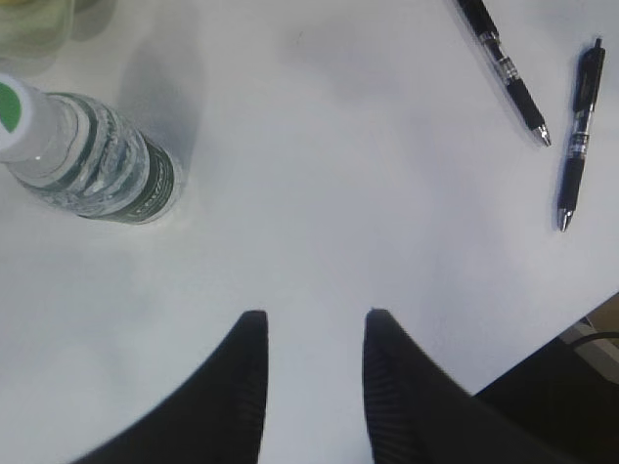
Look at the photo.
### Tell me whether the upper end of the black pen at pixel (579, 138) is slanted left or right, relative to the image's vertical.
Right.

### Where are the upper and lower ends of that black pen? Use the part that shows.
(596, 38) and (562, 231)

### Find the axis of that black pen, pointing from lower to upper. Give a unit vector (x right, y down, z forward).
x=0.21, y=-0.98, z=0.05

